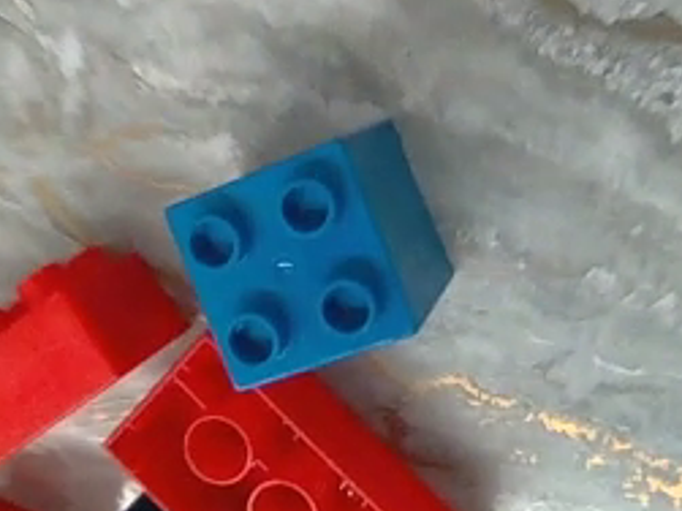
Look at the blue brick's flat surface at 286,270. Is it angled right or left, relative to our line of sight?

Left

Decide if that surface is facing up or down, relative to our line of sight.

Down

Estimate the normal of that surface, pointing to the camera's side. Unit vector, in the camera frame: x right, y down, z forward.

(-0.23, 0.16, -0.96)

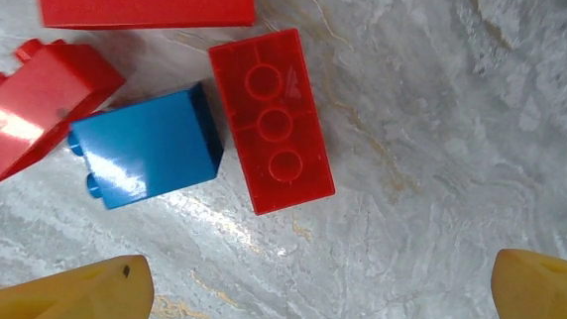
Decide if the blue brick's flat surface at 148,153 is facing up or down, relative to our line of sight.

Down

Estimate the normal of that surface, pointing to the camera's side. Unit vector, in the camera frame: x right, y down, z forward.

(0.07, 0.28, -0.96)

